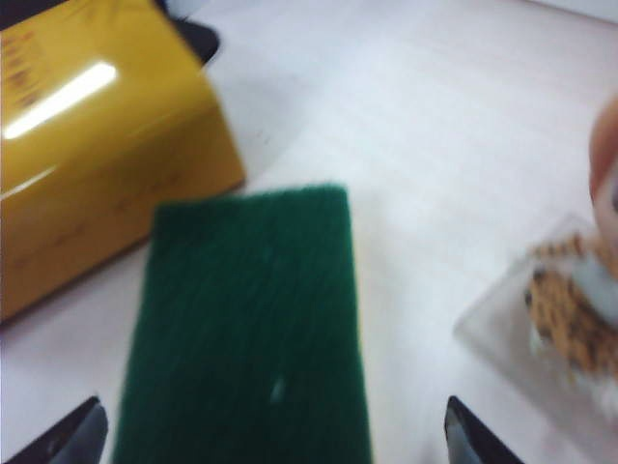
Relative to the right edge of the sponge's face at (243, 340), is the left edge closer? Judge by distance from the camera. no
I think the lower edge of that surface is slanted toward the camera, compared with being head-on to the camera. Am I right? yes
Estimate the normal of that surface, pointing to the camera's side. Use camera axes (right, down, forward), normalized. [-0.16, -0.49, -0.85]
